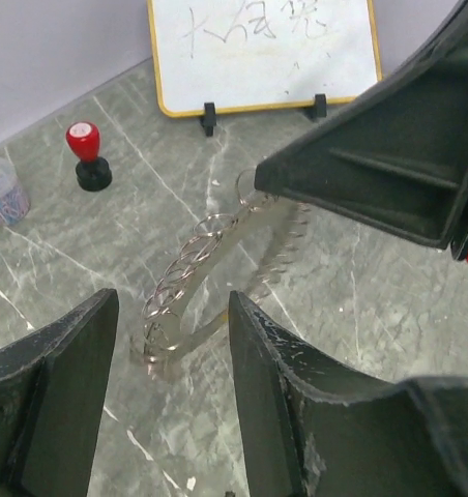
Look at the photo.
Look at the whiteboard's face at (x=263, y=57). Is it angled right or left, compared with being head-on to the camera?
right
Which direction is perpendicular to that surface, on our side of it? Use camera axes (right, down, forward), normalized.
x=0.15, y=-0.05, z=-0.99
